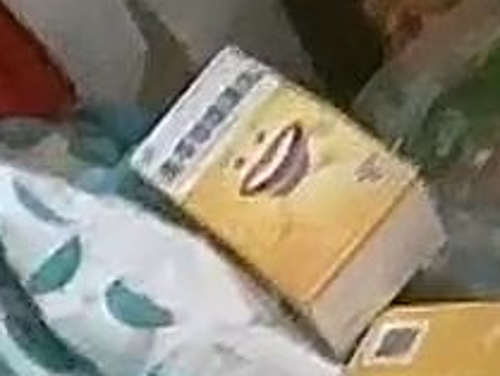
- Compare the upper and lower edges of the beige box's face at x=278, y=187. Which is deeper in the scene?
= Upper
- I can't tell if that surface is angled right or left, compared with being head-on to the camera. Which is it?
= Left
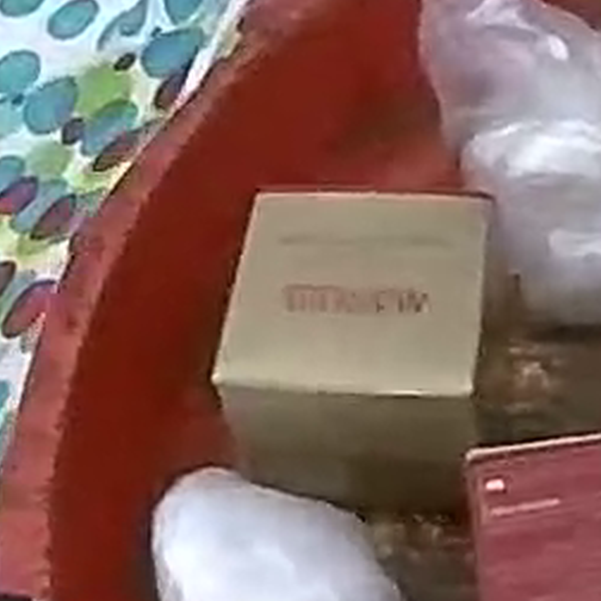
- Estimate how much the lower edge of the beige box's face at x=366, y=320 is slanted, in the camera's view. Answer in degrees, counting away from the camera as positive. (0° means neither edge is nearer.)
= -32
